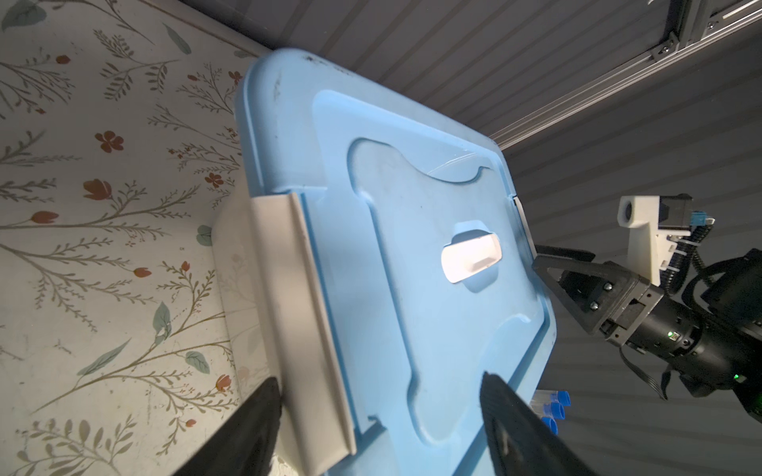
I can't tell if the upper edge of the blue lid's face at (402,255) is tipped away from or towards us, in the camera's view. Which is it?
away from us
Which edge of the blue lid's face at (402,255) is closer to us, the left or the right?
the left edge
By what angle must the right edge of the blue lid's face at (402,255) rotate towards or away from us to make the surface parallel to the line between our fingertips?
turn it towards us by 45°
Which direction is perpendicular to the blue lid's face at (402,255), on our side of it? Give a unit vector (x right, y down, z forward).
[0.71, -0.24, -0.66]
